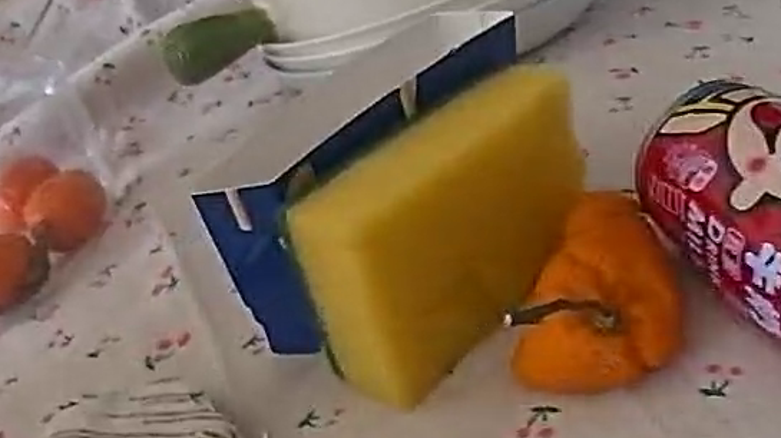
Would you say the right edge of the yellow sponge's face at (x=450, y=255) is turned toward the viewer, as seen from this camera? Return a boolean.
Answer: False
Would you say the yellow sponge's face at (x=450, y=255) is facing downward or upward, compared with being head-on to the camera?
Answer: Down.
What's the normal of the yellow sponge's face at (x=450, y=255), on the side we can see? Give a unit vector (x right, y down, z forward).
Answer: x=0.67, y=0.26, z=-0.70
